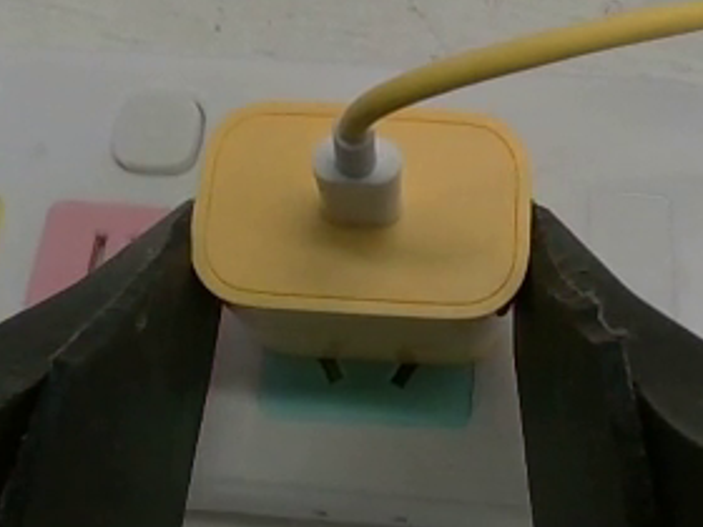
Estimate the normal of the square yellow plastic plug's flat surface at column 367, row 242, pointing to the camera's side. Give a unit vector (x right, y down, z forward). x=-0.03, y=-0.30, z=-0.95
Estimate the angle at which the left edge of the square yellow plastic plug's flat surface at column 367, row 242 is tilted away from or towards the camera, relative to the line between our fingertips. 1° towards the camera
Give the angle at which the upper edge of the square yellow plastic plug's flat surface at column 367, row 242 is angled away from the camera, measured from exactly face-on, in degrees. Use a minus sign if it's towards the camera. 19
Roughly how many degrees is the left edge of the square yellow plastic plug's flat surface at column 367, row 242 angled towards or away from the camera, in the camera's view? 1° away from the camera
